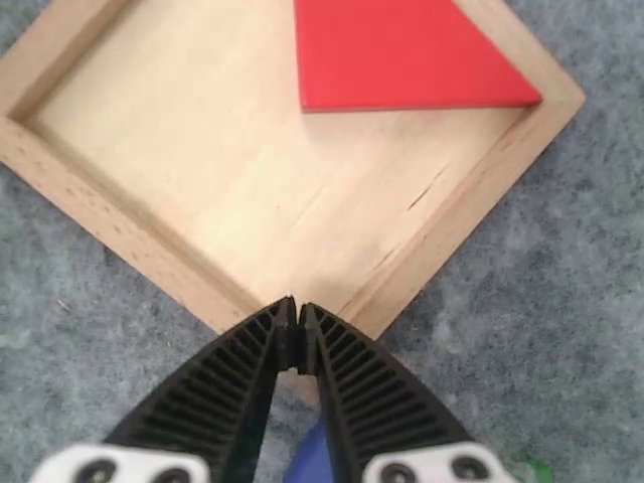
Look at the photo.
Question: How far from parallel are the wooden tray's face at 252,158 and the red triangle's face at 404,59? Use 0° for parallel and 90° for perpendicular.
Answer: 1 deg.

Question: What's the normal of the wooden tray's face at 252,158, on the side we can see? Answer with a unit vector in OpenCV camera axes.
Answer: [0.10, 0.11, -0.99]

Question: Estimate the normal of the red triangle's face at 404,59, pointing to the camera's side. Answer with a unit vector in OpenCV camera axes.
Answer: [0.09, 0.11, -0.99]

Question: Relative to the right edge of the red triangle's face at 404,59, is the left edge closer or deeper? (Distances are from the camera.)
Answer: Closer.

